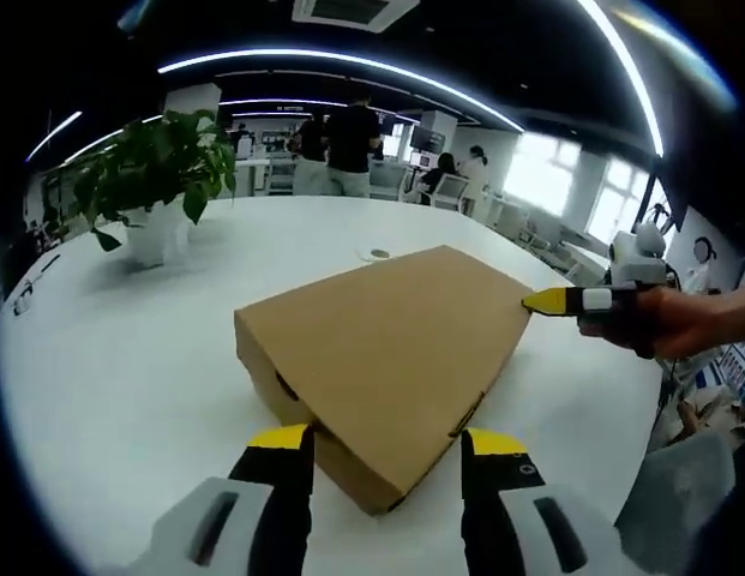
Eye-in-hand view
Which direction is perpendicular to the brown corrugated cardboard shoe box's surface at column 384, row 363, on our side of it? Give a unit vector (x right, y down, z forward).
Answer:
(0.12, -0.84, -0.53)
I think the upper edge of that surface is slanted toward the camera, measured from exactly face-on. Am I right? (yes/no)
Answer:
no
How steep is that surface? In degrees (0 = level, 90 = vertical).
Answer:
3°
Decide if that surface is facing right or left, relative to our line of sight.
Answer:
right
